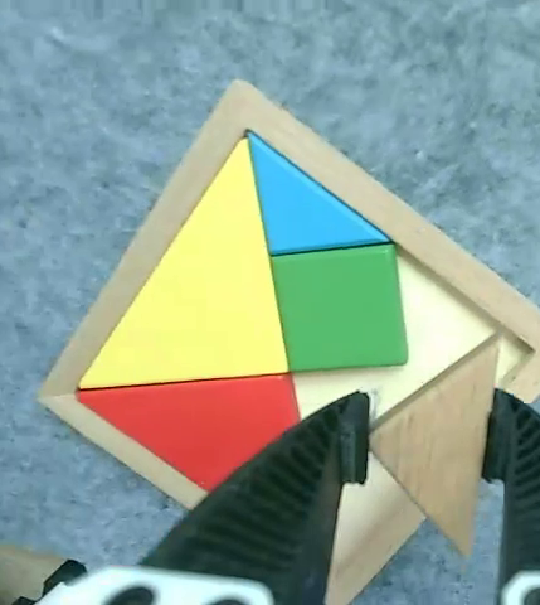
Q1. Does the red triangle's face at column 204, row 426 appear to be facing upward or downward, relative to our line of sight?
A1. Down.

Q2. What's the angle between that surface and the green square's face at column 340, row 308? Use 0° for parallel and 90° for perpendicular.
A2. 5 degrees.

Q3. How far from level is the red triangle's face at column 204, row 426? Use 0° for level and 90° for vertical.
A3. 4 degrees.

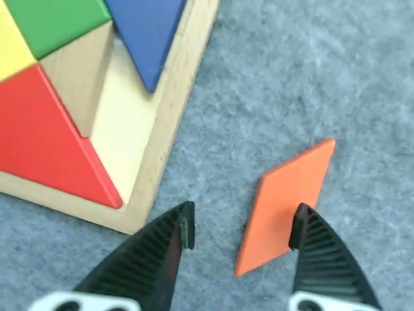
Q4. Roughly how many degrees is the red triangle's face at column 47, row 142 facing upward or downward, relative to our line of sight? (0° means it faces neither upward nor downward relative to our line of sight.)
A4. Down by 7 degrees.

